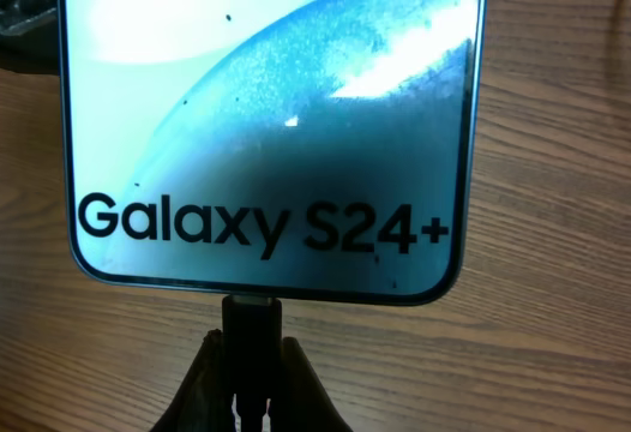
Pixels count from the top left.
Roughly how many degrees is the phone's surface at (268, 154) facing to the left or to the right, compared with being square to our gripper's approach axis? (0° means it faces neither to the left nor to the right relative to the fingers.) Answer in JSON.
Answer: {"direction": "left", "degrees": 8}
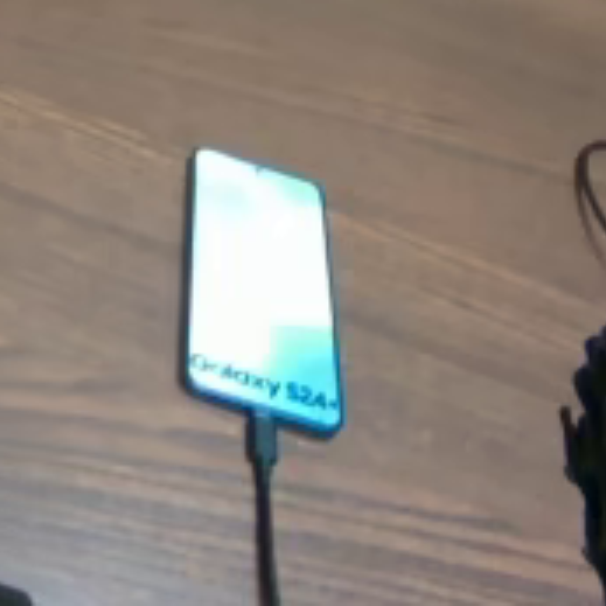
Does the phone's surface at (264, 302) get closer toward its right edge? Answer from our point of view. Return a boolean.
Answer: False
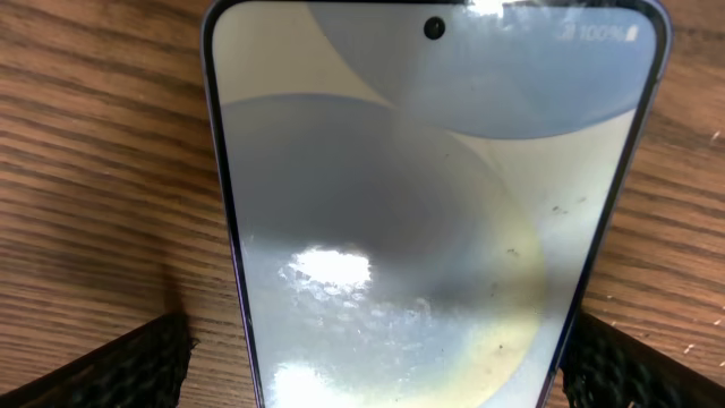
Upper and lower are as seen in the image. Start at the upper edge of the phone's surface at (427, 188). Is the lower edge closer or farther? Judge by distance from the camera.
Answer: Farther
